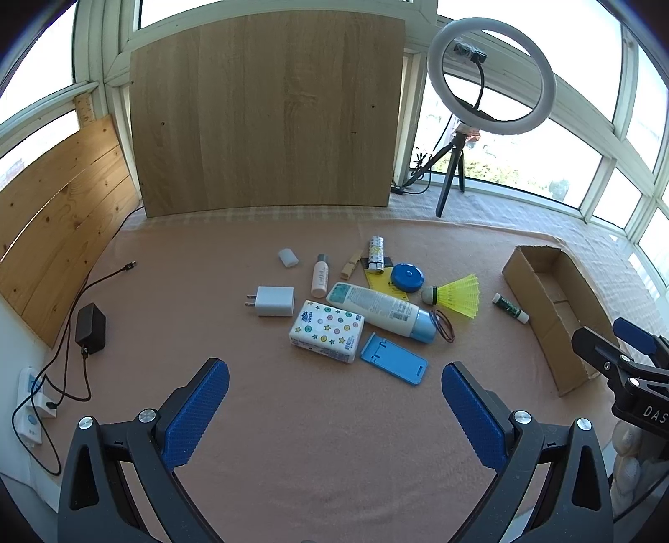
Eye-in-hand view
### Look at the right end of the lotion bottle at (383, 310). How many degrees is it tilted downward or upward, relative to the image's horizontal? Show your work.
Ends: right (436, 332); left (330, 287)
Result: 23 deg down

